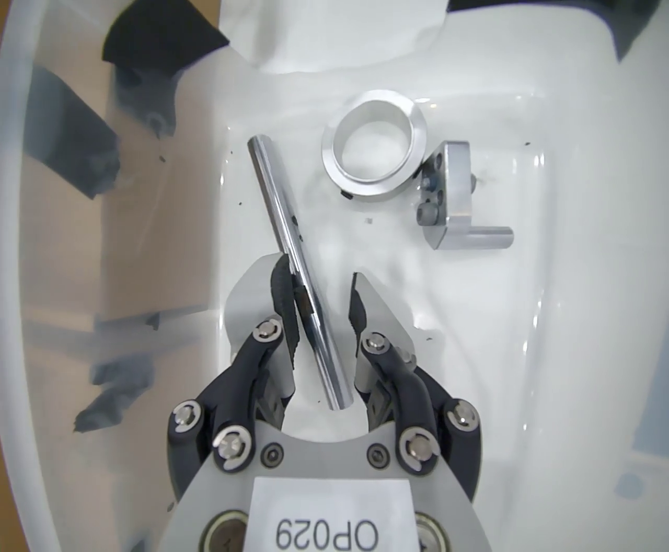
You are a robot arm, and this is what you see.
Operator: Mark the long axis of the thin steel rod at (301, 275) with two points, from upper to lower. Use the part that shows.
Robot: (257, 135) and (343, 409)
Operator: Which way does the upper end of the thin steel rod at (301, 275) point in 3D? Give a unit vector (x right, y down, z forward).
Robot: x=-0.31, y=-0.95, z=0.08
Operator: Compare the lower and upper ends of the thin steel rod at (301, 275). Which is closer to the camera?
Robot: lower
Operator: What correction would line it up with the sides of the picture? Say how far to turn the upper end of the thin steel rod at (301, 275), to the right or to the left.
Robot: turn it 17° right
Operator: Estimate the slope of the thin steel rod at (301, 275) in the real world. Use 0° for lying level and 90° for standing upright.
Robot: 2°
